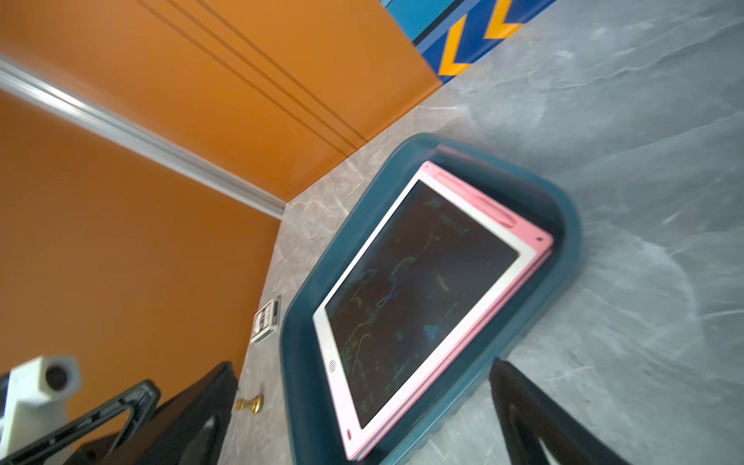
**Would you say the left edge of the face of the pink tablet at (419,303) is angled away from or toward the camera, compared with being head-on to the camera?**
Away.

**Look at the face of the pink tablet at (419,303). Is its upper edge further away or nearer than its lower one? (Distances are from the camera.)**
Further away.

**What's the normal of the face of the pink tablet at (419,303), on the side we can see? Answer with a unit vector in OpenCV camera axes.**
(-0.72, -0.38, -0.59)

